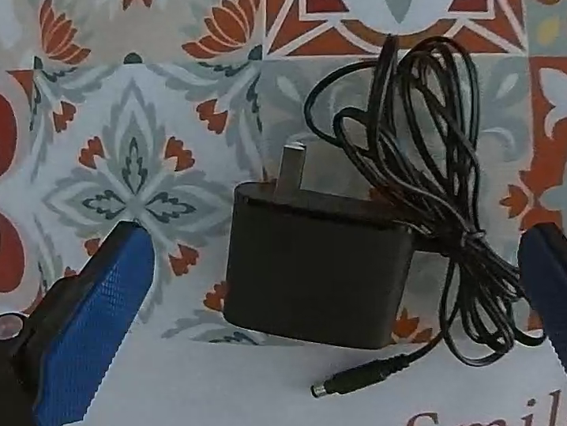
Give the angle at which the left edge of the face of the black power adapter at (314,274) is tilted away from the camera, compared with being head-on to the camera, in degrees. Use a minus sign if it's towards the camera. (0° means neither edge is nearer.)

5

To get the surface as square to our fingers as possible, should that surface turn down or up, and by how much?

turn it down by 14 deg

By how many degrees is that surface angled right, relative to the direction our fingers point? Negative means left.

-3

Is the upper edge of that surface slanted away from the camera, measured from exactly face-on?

no

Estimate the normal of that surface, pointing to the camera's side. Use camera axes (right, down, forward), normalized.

[-0.14, 0.25, -0.96]

